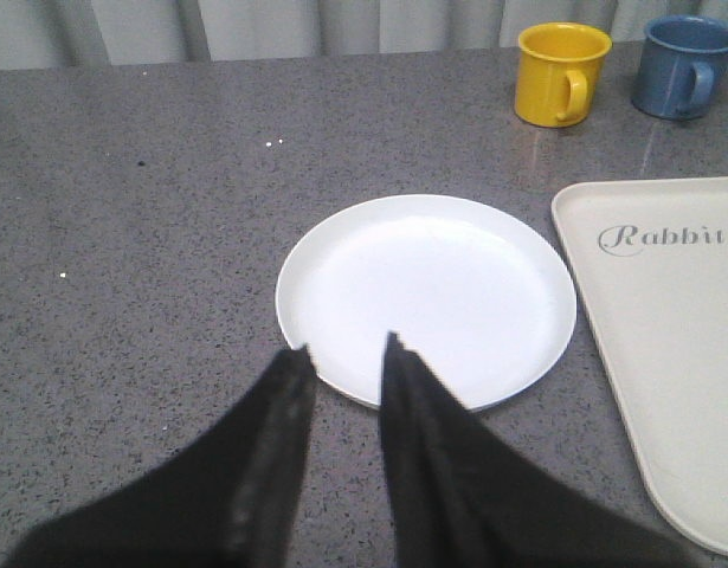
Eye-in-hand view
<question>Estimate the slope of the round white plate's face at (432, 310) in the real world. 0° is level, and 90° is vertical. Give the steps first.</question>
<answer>Normal (right, down, forward): x=-0.05, y=-0.70, z=-0.72
Up: x=-0.05, y=-0.70, z=-0.71
Result: 0°</answer>
